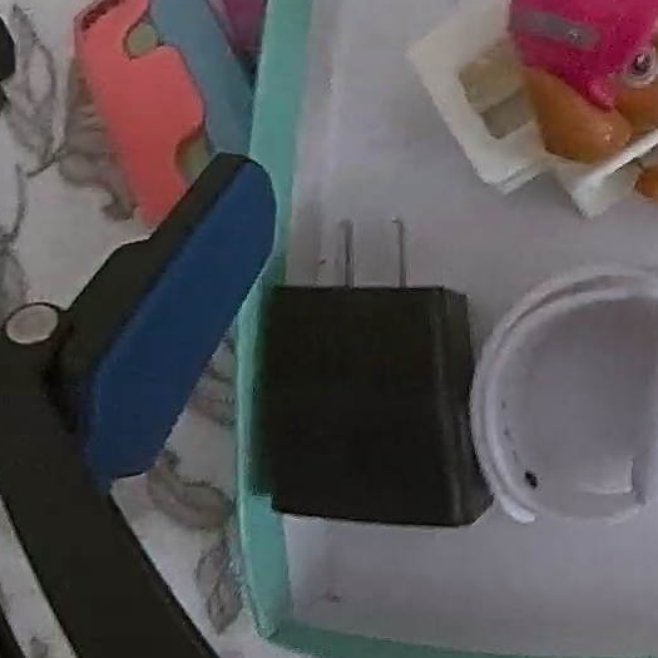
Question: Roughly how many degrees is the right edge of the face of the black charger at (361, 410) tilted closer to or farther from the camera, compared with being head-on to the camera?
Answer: Closer to the camera by 19°.

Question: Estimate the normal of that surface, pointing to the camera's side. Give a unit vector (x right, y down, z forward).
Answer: x=-0.36, y=-0.03, z=-0.93

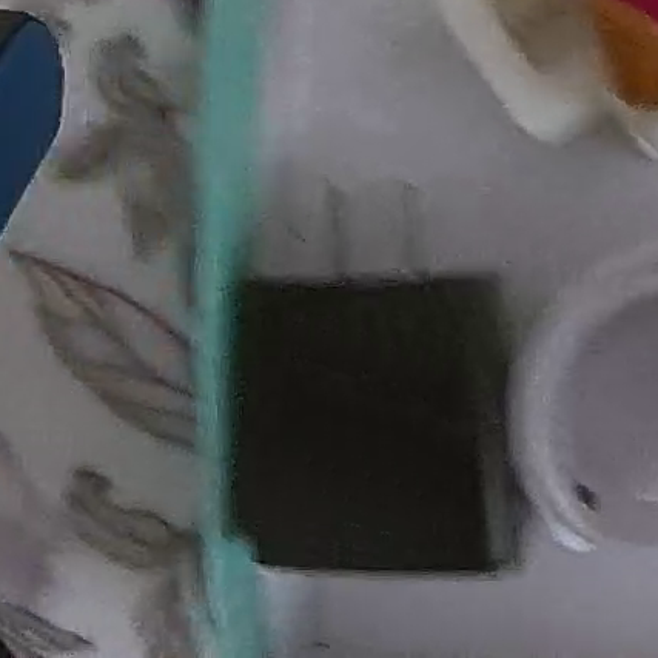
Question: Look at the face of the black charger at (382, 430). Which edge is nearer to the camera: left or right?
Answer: The right edge.

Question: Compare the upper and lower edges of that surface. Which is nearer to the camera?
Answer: The upper edge.

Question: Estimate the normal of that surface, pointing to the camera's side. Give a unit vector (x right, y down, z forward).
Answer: x=-0.28, y=0.11, z=-0.95

